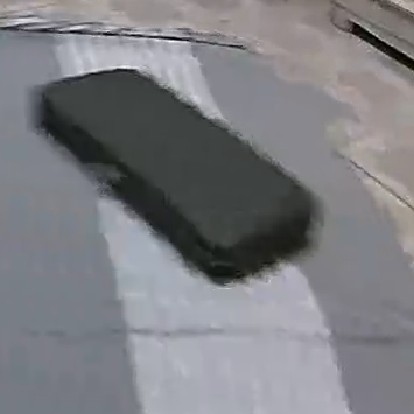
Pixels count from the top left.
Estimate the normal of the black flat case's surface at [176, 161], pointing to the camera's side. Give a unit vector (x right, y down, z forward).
[0.21, -0.80, -0.56]
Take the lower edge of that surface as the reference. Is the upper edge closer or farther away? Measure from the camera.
Farther away.
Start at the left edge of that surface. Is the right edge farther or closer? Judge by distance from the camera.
Farther.
